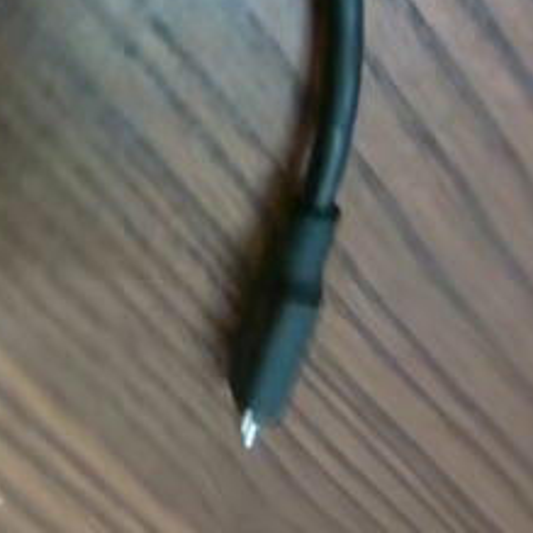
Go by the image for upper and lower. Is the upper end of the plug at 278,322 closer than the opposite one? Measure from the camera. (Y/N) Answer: Y
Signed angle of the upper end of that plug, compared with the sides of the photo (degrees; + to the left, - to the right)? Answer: -16
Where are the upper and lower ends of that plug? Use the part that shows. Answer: 313,202 and 243,445
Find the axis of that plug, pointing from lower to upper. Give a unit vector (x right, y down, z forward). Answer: (0.23, -0.83, -0.51)
